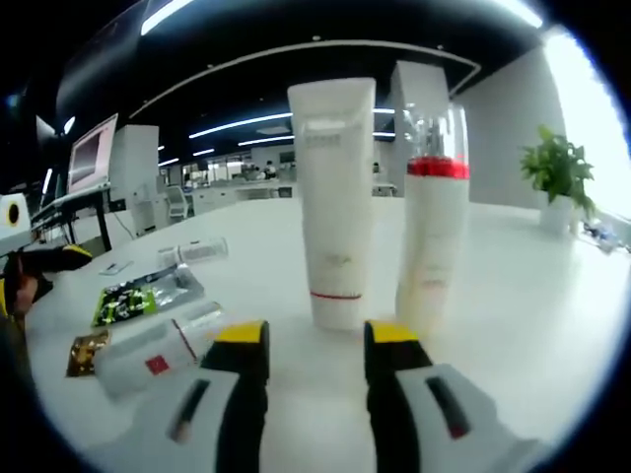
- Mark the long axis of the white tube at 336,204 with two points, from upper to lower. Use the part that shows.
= 328,78 and 338,331
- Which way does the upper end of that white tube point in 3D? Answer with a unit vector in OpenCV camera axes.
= (-0.06, -0.96, -0.26)
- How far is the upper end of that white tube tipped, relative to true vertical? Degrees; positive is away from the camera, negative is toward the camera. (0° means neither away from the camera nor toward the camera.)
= 2
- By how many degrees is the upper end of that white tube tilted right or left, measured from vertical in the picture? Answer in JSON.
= {"direction": "left", "degrees": 2}
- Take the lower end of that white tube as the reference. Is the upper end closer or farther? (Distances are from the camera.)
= Closer.
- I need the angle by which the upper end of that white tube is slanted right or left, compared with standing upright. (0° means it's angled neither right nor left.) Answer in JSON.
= {"direction": "left", "degrees": 1}
